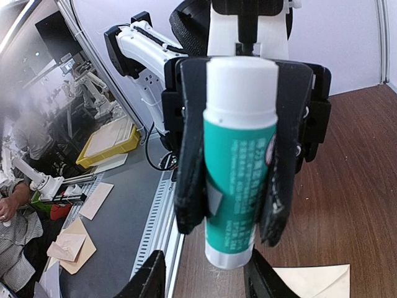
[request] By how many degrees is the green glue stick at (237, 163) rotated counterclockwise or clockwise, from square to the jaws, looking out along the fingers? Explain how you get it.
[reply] Ends: lower (228, 269); upper (240, 56)
Axis, upper to lower (right, down, forward): (0.03, 0.91, 0.41)
Fingers: (0.02, -0.41, 0.91)
Result: 0 deg
